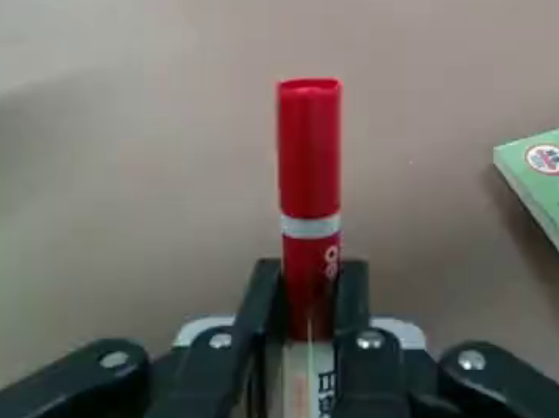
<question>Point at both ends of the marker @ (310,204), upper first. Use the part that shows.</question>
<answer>(309,78) and (311,339)</answer>
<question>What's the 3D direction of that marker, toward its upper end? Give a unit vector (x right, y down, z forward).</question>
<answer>x=-0.03, y=-0.91, z=-0.40</answer>
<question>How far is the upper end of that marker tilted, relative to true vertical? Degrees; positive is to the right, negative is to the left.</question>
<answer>12</answer>
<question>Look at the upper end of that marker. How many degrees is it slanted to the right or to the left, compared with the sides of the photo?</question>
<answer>0°</answer>
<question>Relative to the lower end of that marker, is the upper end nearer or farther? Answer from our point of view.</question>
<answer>nearer</answer>
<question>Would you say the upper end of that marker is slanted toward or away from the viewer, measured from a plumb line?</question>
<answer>away from the viewer</answer>
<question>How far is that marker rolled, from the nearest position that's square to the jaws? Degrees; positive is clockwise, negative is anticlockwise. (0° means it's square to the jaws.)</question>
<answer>1</answer>
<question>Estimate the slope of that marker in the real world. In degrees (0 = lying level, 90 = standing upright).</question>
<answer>64°</answer>
